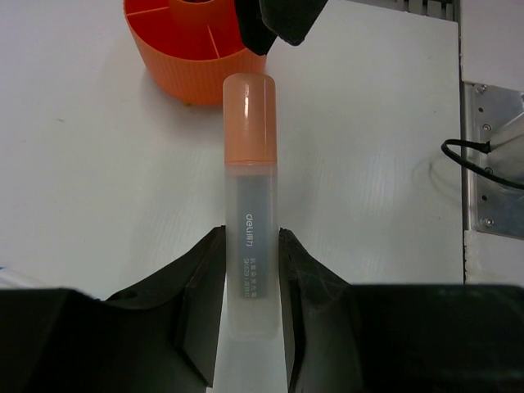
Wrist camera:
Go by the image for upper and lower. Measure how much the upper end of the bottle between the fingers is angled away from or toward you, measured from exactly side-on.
1° away from me
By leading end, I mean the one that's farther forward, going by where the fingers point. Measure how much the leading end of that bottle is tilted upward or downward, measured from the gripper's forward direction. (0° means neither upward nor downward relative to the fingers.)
38° upward
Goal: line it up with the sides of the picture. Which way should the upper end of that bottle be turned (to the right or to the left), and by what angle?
turn it 1° to the right
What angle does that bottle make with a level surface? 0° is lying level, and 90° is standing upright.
15°
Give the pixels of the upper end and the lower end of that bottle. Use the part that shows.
248,73 and 255,339
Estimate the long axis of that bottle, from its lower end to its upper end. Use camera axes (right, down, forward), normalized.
x=-0.03, y=-1.00, z=0.04
